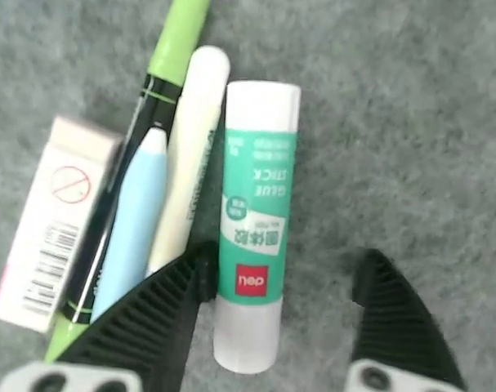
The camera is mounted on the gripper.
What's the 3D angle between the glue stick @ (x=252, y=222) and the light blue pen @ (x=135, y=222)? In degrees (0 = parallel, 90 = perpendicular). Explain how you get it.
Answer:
Ends: upper (x=260, y=80); lower (x=244, y=373)
Axis, lower to upper (right, down, forward): [0.05, -0.98, -0.19]
Other ends: upper (x=159, y=129); lower (x=108, y=324)
Other axis, lower to upper: [0.29, -0.94, -0.15]
Result: 14 deg
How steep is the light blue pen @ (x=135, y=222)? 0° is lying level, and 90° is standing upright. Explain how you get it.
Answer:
Ends: upper (x=159, y=129); lower (x=108, y=324)
Axis, lower to upper (right, down, forward): [0.29, -0.94, -0.15]
Up: [0.07, 0.14, -0.99]
Result: 2 deg
